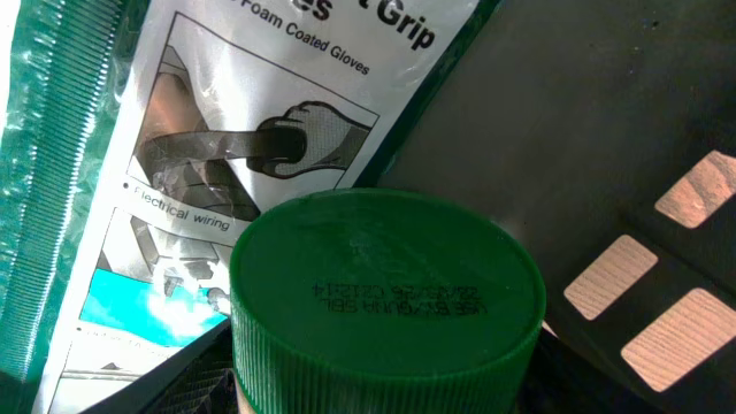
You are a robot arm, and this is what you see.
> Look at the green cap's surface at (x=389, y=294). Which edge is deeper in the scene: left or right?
right
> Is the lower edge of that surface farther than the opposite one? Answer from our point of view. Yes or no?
no
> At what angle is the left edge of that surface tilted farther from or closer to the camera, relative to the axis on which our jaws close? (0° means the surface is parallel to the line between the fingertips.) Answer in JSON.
{"direction": "closer", "degrees": 4}
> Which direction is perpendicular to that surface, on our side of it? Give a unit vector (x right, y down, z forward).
(0.08, -0.81, -0.58)
